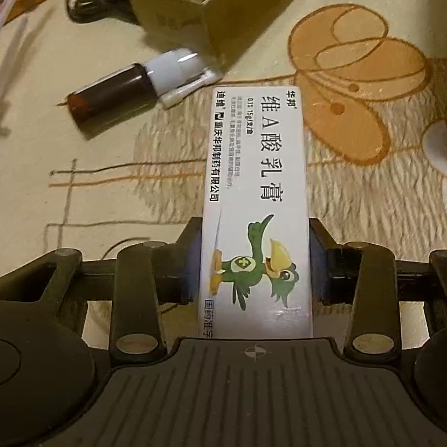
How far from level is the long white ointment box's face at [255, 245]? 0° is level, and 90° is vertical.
8°.
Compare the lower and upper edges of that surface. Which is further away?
Upper.
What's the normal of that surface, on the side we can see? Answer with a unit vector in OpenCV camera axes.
(-0.09, -0.37, -0.92)
